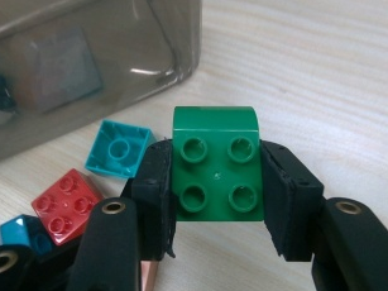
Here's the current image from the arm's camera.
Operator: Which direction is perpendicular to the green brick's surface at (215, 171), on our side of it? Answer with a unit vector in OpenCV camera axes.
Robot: (-0.03, -0.11, -0.99)
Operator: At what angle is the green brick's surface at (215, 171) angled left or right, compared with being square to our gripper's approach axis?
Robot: 3° left.
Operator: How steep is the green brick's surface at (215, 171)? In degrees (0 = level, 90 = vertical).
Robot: 15°.
